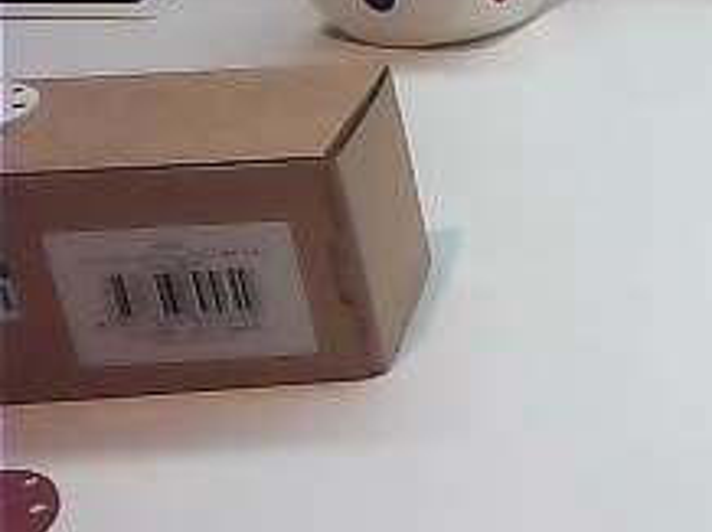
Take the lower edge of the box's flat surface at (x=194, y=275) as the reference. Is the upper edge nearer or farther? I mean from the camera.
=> Nearer.
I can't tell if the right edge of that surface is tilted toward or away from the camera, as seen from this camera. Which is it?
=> Toward.
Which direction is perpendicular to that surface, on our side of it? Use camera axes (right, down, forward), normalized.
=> (-0.25, 0.47, -0.85)
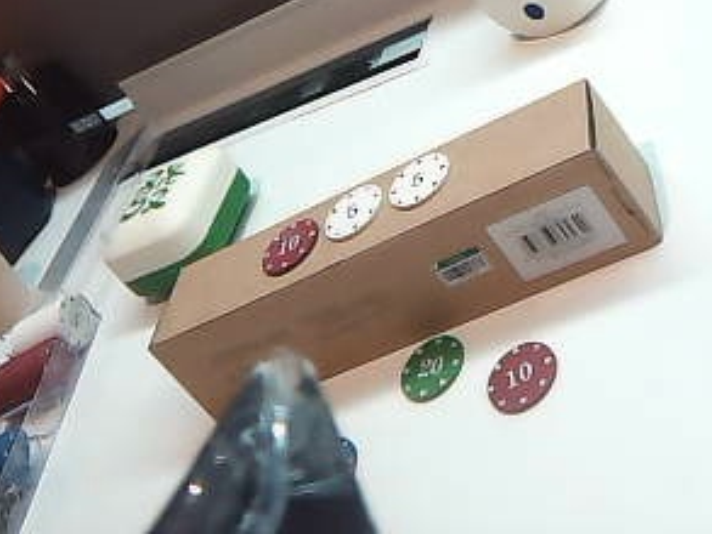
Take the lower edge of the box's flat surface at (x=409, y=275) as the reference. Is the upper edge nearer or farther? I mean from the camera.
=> Nearer.
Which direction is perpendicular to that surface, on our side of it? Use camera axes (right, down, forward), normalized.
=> (-0.15, 0.66, -0.73)
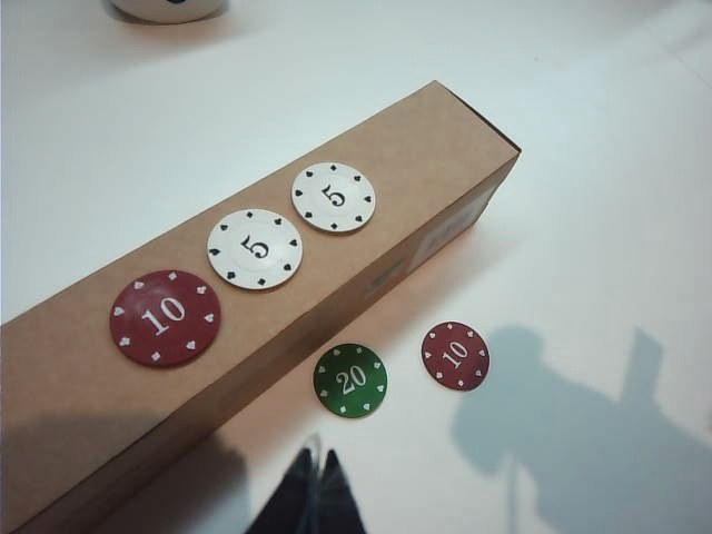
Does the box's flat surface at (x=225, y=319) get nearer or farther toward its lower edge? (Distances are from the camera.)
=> Nearer.
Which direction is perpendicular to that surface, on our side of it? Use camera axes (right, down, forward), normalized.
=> (0.18, -0.46, -0.87)
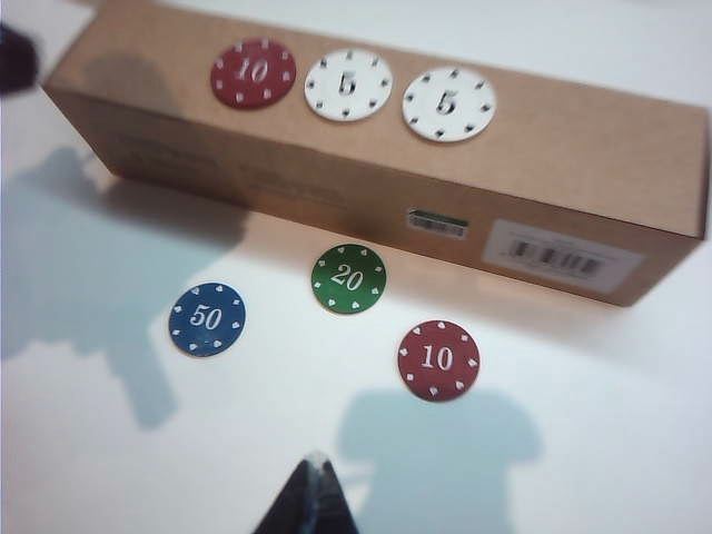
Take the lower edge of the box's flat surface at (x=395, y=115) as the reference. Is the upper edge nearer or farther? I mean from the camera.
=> Farther.
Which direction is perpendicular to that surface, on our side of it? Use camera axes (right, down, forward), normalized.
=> (-0.10, -0.37, -0.92)
